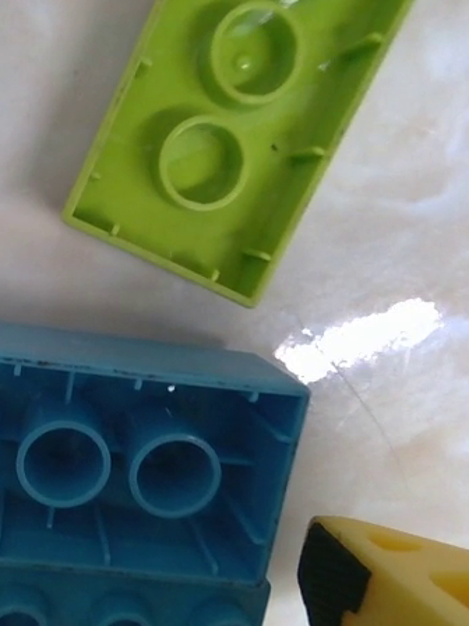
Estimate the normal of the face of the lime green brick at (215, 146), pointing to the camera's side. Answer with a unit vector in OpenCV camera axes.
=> [0.29, 0.21, -0.93]
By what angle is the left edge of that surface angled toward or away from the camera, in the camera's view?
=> toward by 15°
